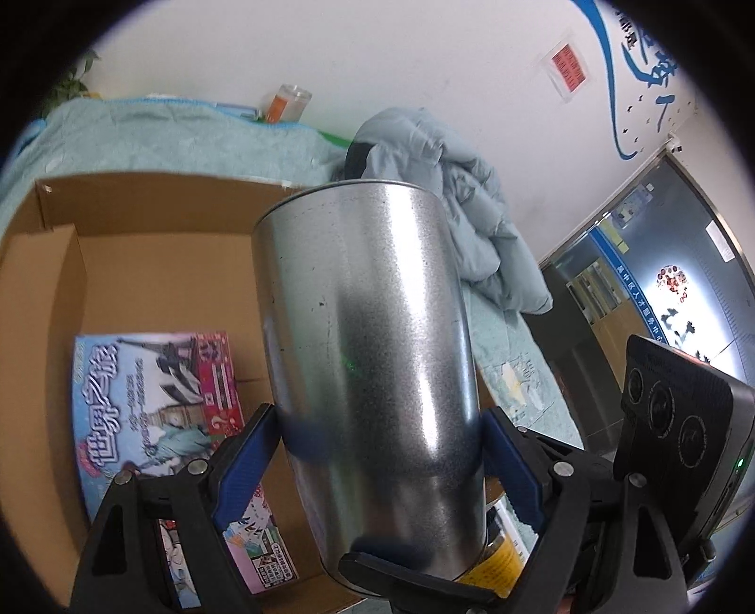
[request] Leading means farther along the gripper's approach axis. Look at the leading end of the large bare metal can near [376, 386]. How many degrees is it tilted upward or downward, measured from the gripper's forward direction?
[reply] up by 70 degrees
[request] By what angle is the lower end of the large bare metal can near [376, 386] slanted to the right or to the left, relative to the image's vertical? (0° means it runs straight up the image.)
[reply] right by 8 degrees
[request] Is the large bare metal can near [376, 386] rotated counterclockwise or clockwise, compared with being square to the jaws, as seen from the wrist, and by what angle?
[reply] CCW by 9 degrees
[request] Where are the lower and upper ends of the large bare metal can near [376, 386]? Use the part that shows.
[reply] [407, 588] and [349, 181]
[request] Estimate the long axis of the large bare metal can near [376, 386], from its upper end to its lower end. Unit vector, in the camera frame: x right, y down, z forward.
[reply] (0.14, 0.98, -0.14)
